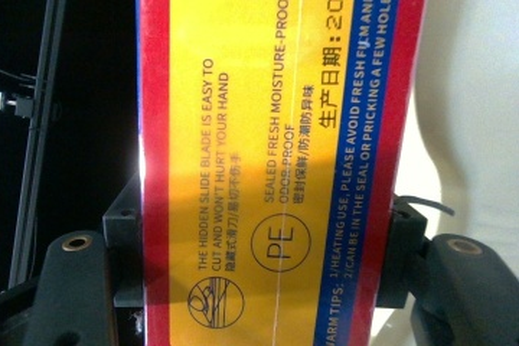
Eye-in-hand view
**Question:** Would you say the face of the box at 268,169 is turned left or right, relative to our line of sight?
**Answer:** Right

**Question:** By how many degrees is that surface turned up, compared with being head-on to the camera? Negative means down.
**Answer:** -14

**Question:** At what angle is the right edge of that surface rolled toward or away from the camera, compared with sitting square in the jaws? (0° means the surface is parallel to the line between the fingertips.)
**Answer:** Toward by 1°

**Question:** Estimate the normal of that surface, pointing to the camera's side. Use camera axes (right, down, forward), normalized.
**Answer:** (0.12, 0.24, -0.96)

